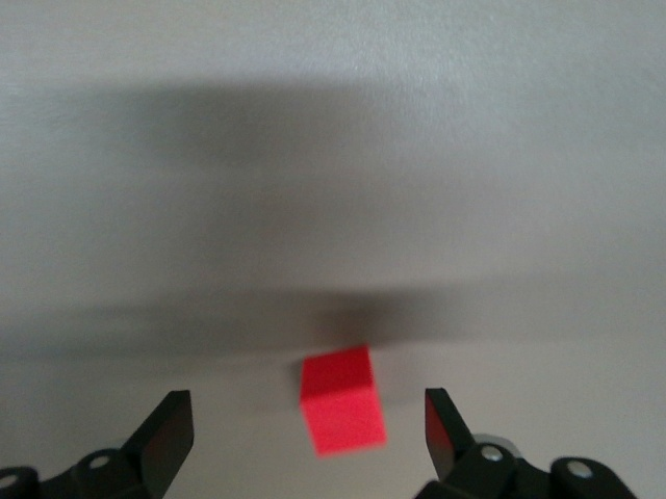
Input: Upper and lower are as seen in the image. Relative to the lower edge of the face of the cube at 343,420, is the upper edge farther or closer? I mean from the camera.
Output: closer
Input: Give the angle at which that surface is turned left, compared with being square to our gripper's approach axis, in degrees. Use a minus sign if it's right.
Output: 0
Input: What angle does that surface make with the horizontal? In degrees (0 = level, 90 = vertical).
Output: 1°
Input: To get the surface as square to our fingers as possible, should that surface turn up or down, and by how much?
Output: turn it 13° up
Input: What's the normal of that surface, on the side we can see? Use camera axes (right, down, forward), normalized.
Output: [0.01, 0.33, -0.94]
